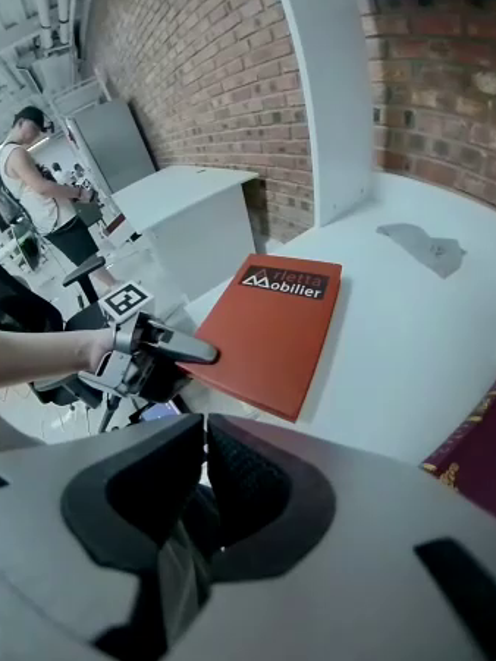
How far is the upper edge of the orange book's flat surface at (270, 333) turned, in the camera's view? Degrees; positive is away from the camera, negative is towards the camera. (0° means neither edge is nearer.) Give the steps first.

Normal (right, down, forward): (-0.16, -0.56, -0.81)
Result: 33

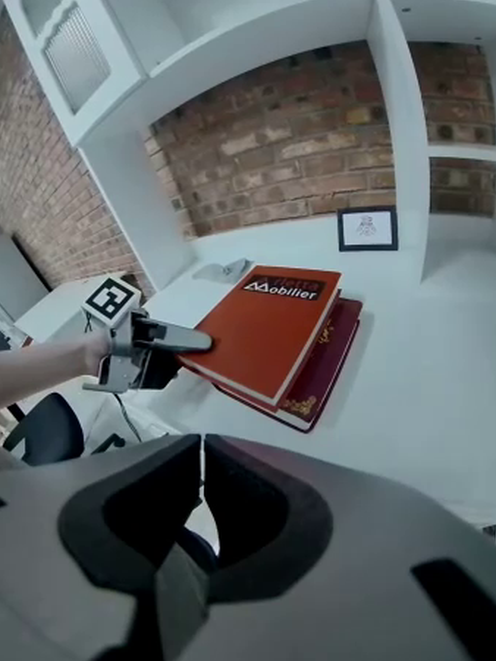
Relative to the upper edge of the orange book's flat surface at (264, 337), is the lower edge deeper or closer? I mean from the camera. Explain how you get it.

Normal (right, down, forward): (-0.28, -0.67, -0.69)
Result: closer

